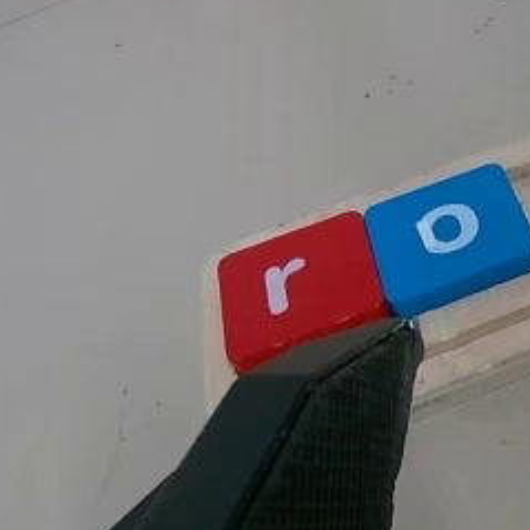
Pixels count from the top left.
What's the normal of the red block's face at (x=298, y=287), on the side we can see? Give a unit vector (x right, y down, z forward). [-0.41, -0.66, -0.62]
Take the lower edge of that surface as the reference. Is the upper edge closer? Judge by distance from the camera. No.
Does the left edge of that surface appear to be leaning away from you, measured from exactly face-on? Yes.
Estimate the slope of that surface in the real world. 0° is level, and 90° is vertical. 2 degrees.
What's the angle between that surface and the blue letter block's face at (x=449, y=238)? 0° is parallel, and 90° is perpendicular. 2 degrees.
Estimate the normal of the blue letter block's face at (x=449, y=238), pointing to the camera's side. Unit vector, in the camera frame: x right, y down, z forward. [-0.39, -0.67, -0.63]
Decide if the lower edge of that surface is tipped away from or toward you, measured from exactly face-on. Toward.
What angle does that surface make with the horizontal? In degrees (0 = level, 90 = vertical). 2 degrees.
